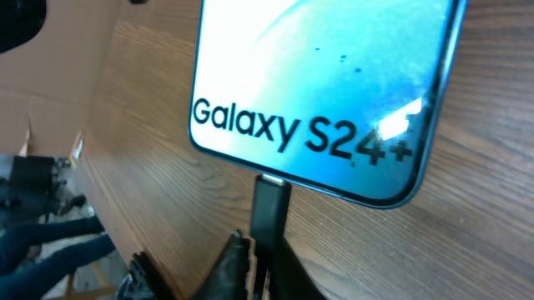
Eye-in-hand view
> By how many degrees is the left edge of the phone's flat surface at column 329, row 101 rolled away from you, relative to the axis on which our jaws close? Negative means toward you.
34
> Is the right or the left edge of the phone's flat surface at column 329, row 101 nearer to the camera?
right
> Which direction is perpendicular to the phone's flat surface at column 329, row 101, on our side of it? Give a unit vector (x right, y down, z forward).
[-0.56, 0.07, -0.83]
